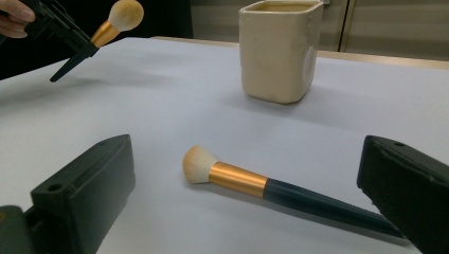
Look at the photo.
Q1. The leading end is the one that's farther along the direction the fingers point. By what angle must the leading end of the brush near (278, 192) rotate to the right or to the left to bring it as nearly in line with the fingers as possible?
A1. turn it right by 66 deg

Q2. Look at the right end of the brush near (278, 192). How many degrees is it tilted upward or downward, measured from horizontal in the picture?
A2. down by 18 deg

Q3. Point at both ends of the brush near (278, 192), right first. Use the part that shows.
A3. (403, 231) and (182, 161)

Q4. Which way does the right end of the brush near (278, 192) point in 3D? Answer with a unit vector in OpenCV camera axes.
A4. [0.91, 0.22, -0.35]

